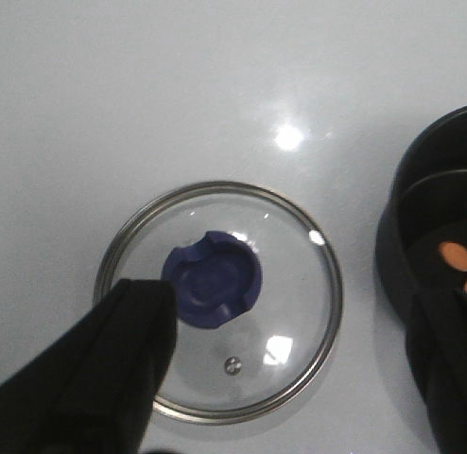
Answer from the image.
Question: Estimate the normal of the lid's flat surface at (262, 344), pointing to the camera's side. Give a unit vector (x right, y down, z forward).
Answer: x=-0.11, y=-0.30, z=-0.95

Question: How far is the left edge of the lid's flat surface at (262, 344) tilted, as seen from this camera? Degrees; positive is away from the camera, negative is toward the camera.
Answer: 3

